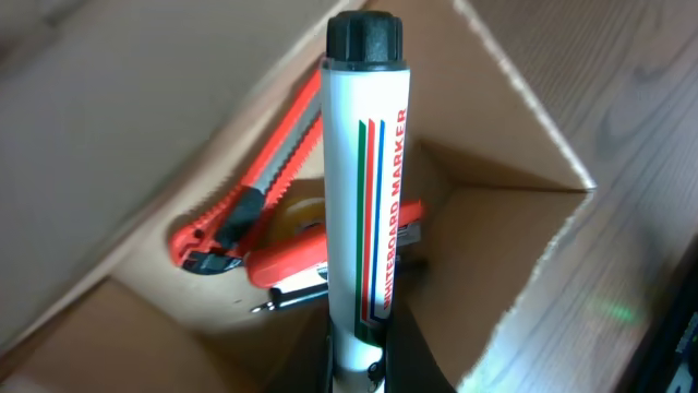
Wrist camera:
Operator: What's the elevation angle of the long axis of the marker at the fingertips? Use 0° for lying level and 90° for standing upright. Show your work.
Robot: Ends: upper (x=372, y=11); lower (x=354, y=392)
Axis, lower to upper (right, down, forward): [0.03, -0.92, -0.39]
Up: [0.33, 0.07, -0.94]
Result: 18 degrees
